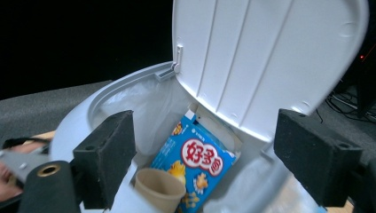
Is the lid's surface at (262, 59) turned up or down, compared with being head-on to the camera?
Down

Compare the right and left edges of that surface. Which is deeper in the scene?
Left

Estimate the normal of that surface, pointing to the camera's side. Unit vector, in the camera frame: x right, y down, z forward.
x=-0.74, y=0.34, z=-0.58

